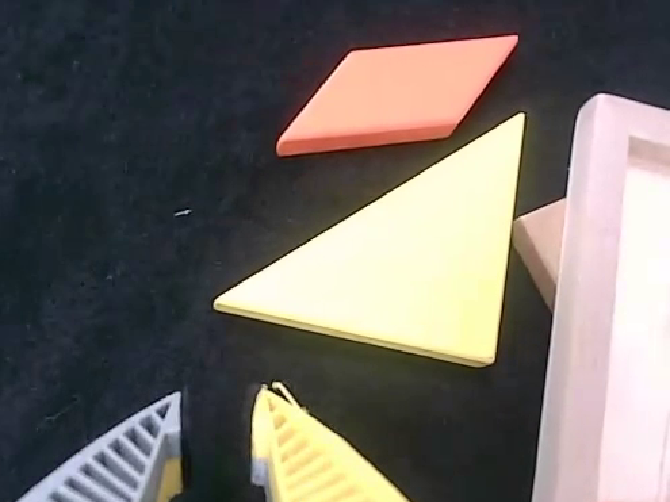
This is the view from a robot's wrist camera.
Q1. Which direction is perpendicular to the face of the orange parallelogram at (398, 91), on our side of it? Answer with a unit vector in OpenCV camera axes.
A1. (0.17, -0.44, -0.88)

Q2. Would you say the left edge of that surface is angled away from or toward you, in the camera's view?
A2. toward

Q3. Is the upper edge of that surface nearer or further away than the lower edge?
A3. further away

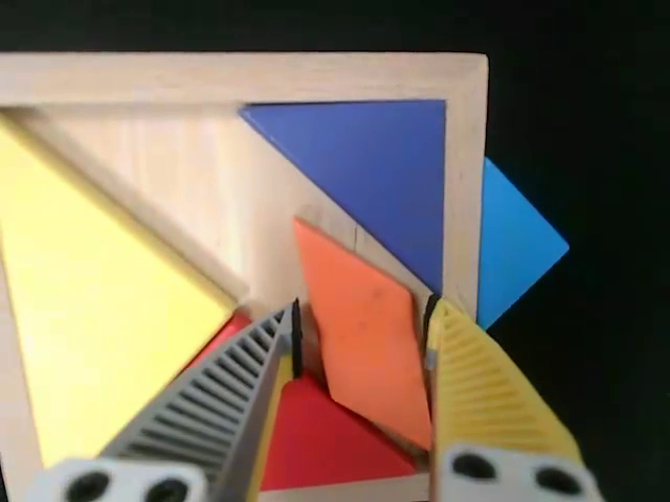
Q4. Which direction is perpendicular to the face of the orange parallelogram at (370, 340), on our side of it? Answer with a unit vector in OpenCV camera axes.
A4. (0.05, 0.28, -0.96)

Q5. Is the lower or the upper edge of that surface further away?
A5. lower

